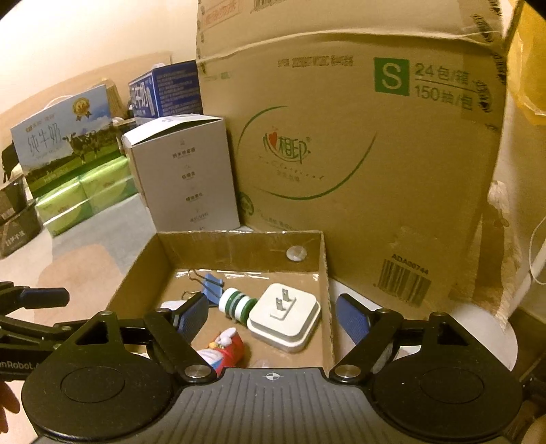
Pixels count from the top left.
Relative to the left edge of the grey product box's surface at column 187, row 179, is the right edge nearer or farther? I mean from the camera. farther
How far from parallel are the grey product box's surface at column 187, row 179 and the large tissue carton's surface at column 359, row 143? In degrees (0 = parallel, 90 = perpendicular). 83 degrees
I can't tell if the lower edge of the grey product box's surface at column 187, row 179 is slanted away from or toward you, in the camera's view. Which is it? away
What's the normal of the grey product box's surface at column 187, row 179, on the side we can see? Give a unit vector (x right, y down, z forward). (0.59, 0.40, -0.70)
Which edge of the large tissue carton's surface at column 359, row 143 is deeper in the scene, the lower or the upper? lower
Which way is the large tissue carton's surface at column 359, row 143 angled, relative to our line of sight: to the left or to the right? left
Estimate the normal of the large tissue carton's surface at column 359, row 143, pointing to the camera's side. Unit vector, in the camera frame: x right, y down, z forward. (-0.73, 0.42, -0.54)
